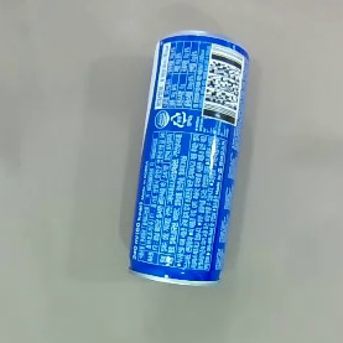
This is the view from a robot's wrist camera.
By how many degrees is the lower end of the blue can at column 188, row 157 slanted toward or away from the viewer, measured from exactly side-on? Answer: 8° toward
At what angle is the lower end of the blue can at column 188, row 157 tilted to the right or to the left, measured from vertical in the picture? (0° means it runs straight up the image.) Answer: 5° left
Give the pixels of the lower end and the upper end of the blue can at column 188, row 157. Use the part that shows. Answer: column 176, row 283 and column 200, row 32
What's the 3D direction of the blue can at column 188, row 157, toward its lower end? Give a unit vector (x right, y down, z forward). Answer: x=-0.09, y=0.99, z=-0.09
